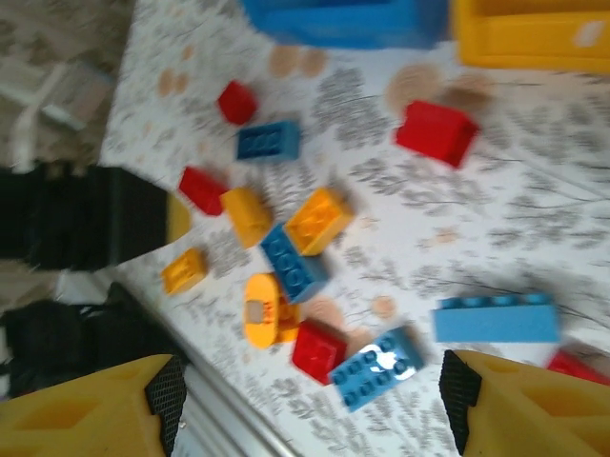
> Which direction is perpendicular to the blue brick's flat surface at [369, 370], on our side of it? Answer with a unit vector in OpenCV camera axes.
x=-0.63, y=-0.10, z=-0.77
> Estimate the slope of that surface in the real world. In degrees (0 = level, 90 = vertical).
2 degrees
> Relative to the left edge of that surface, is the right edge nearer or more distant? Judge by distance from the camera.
nearer
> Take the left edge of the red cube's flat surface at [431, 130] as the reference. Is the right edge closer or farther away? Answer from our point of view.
closer
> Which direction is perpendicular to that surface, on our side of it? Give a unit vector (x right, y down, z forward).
x=-0.63, y=-0.06, z=-0.78
